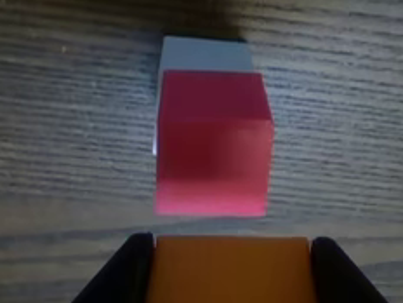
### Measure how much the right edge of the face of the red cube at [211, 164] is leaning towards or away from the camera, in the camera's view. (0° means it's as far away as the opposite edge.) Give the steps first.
Normal (right, down, forward): x=0.03, y=0.44, z=-0.90
Result: 3° away

